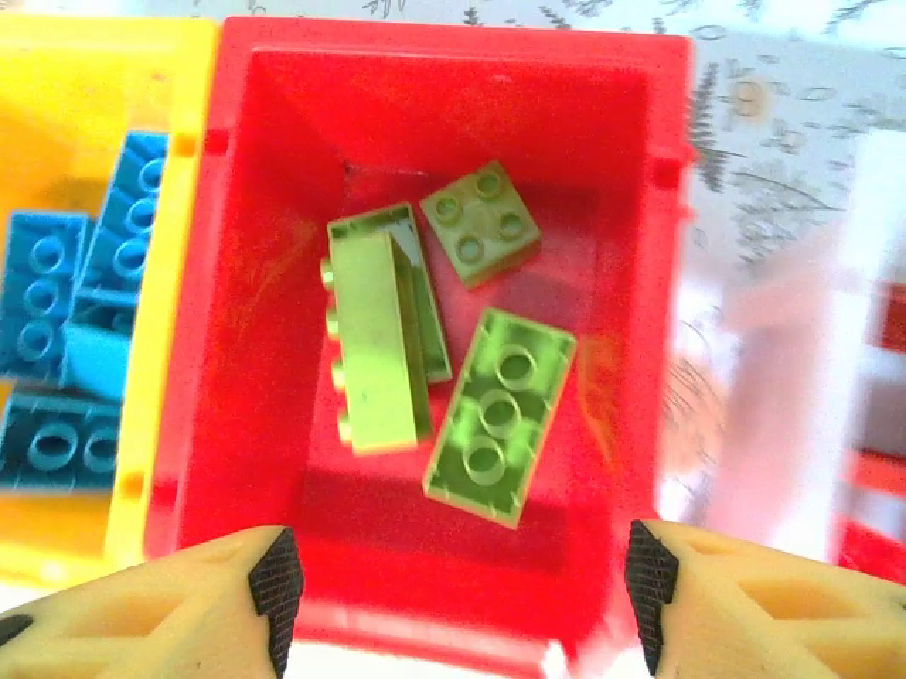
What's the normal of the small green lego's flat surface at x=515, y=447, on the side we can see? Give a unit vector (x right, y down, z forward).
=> x=-0.19, y=-0.12, z=-0.98
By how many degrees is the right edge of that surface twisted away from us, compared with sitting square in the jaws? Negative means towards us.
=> -10
